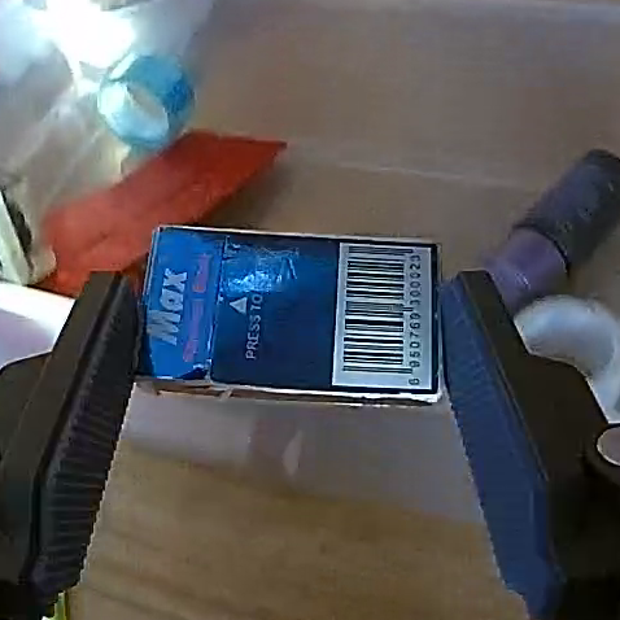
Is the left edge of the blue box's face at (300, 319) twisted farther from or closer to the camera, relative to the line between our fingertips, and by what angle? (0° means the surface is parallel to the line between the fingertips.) 1° farther.
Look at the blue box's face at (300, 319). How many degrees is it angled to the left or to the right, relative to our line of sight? 0°.
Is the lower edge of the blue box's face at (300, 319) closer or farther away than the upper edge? Closer.
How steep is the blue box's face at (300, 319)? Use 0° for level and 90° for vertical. 24°.
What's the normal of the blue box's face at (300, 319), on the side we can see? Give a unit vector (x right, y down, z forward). (0.02, -0.26, -0.97)
